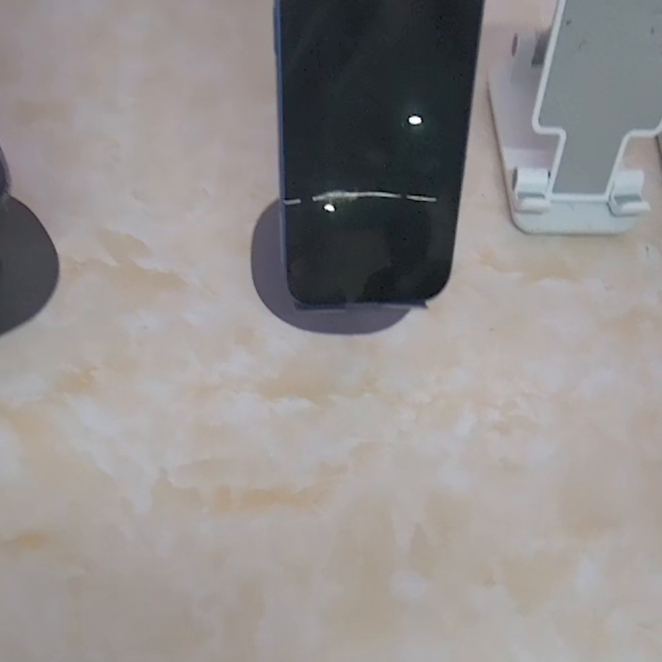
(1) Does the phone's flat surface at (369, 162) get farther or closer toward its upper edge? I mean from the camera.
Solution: closer
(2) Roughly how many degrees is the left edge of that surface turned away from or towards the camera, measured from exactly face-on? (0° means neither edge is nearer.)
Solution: 12 degrees towards
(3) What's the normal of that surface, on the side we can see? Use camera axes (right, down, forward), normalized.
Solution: [0.16, 0.37, -0.91]
